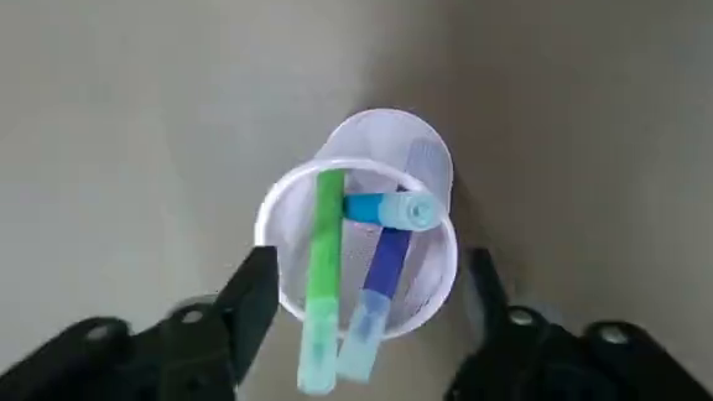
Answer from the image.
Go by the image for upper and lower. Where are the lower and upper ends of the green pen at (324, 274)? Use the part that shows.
(314, 394) and (332, 169)

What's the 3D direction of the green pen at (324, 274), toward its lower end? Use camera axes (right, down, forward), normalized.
(-0.03, 0.83, -0.55)

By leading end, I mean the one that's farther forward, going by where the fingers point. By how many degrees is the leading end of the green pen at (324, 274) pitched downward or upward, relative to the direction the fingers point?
39° upward

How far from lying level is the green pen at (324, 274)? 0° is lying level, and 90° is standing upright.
58°

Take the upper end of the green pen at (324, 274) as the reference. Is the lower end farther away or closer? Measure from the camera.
Closer

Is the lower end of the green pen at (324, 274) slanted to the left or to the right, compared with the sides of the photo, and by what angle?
5° to the left

